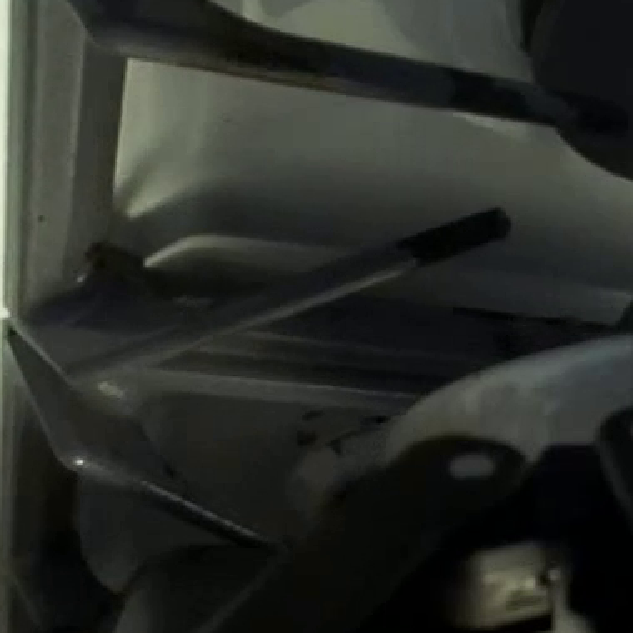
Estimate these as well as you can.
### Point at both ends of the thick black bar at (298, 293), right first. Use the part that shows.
(508, 217) and (68, 376)

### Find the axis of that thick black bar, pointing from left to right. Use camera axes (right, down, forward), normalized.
(0.86, -0.31, -0.40)

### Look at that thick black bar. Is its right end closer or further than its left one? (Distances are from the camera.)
closer

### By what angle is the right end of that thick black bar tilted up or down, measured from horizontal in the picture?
up by 20°

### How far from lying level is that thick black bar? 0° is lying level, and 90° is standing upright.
0°

